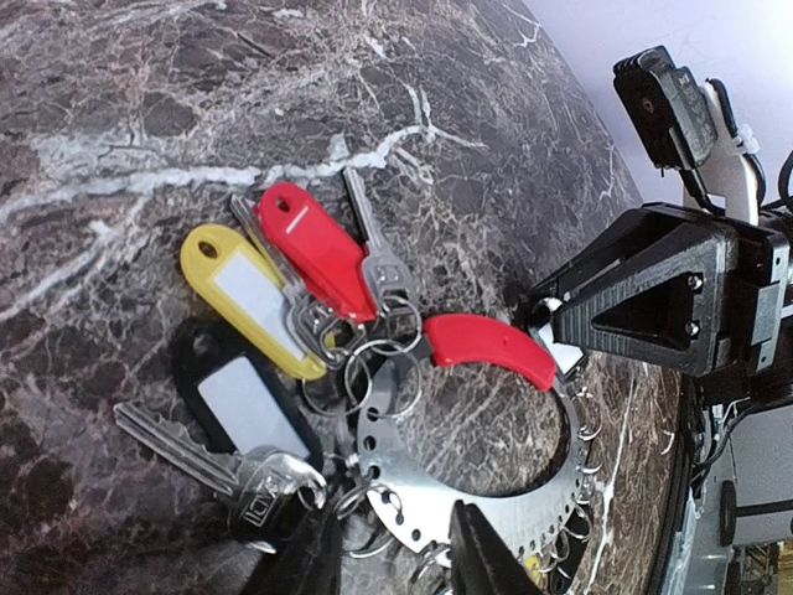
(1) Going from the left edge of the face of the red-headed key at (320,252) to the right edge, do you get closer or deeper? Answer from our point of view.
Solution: Deeper.
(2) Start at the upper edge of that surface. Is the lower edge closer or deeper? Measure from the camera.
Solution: Closer.
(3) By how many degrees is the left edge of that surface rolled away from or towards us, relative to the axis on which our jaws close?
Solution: 43° towards.
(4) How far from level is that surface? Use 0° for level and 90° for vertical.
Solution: 6°.
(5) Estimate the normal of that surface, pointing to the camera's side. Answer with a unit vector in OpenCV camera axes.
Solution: x=0.69, y=-0.34, z=-0.64
